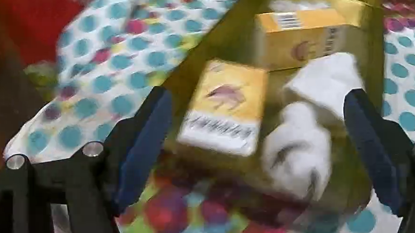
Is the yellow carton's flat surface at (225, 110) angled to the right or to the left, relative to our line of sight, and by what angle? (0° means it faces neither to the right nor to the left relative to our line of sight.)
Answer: To the right by 4°
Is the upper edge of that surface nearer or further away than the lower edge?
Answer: Further away
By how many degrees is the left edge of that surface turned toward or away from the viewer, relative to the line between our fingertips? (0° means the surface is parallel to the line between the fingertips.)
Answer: Toward the viewer by 6°
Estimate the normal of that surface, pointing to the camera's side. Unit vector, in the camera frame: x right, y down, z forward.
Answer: (0.01, -0.59, -0.81)
